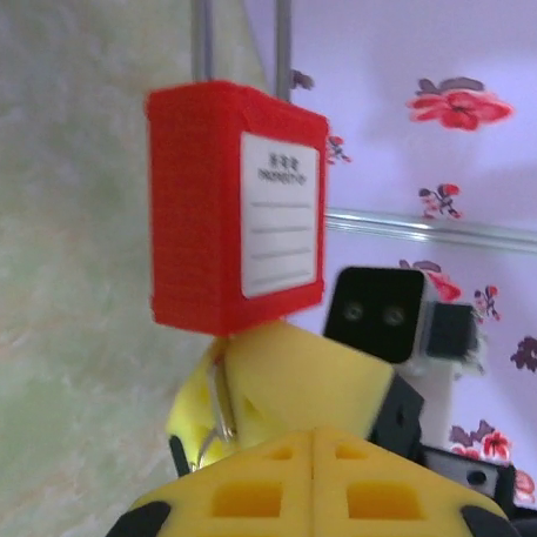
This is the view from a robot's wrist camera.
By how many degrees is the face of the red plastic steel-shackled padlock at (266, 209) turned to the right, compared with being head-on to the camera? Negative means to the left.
52
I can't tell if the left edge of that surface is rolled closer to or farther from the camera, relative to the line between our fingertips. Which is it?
Closer to the camera
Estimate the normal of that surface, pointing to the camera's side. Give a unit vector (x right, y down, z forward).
(0.79, 0.11, -0.61)
